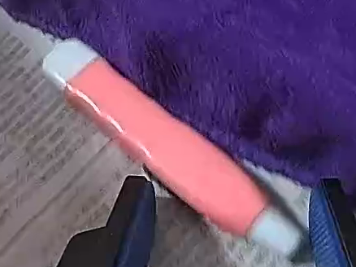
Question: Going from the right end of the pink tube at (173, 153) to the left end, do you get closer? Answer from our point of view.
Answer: no

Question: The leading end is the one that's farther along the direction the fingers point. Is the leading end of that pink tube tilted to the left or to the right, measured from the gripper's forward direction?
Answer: to the left

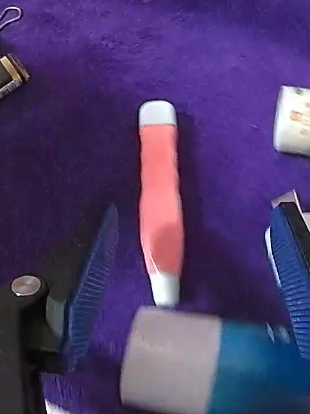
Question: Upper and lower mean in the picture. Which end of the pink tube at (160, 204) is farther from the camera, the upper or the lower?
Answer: the upper end

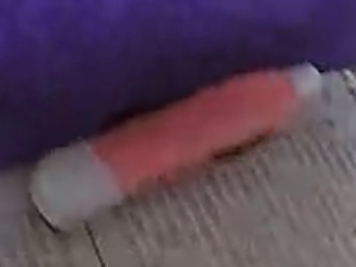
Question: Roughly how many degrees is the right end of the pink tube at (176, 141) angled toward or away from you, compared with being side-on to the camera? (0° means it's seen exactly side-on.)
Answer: away from me by 36°

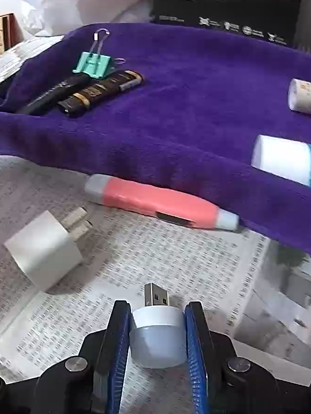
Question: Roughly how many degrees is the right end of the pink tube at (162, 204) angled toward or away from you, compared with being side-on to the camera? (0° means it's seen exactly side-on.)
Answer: toward me by 12°

